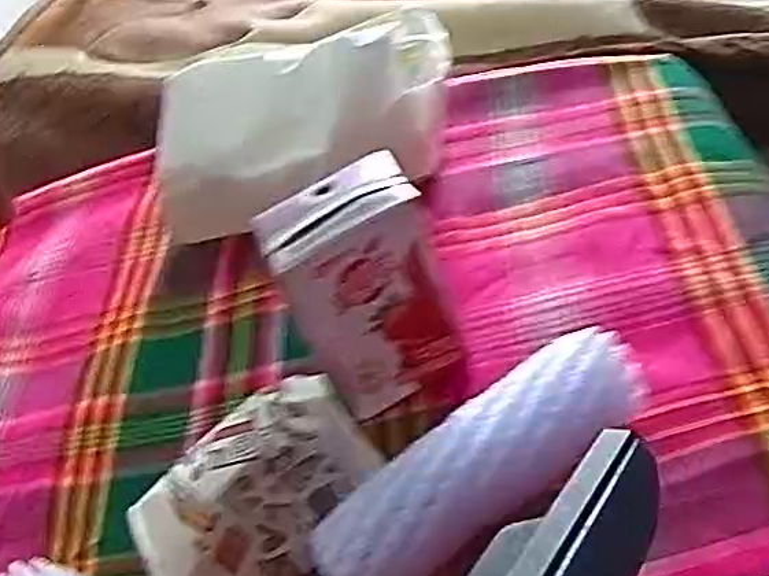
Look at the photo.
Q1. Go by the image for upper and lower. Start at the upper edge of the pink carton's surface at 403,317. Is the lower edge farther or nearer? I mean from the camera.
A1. farther

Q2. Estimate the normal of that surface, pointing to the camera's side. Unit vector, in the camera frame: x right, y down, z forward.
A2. x=0.34, y=0.54, z=-0.77

